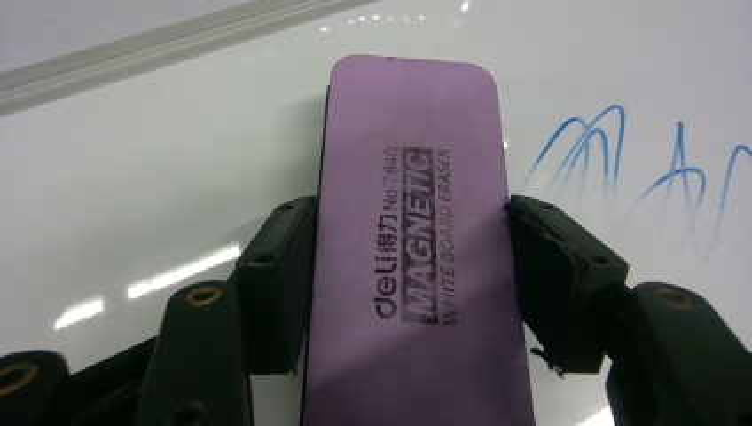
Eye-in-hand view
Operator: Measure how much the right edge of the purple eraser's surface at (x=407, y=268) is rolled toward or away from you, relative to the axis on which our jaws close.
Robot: away by 4°
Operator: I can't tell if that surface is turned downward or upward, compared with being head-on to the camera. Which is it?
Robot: up
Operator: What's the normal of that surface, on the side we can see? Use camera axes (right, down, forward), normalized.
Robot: (0.06, -0.35, -0.93)
